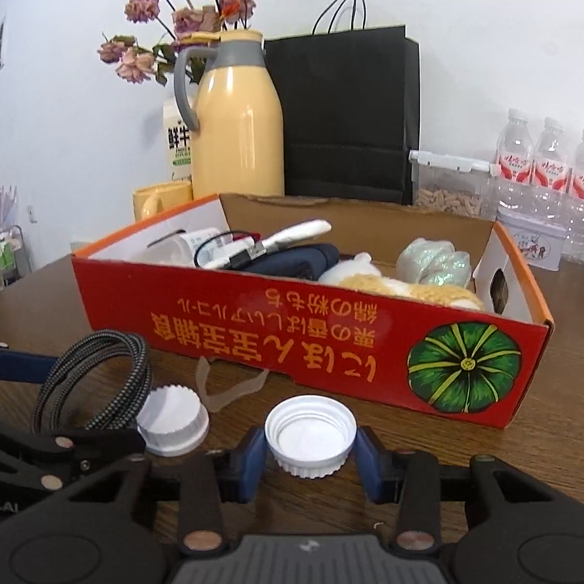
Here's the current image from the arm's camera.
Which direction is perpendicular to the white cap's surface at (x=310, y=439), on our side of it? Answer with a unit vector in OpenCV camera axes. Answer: x=-0.05, y=-0.89, z=-0.45
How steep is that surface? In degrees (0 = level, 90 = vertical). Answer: 2 degrees
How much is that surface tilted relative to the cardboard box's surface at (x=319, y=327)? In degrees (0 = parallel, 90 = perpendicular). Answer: 89 degrees
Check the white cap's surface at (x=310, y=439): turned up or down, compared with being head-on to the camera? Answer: up
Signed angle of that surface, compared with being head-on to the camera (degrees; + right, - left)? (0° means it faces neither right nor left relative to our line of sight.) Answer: -2
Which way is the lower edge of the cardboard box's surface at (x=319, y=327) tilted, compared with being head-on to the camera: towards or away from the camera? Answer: away
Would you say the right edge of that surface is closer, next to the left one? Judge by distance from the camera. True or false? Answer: true
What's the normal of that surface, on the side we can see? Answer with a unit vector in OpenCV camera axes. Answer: x=-0.37, y=0.44, z=-0.81
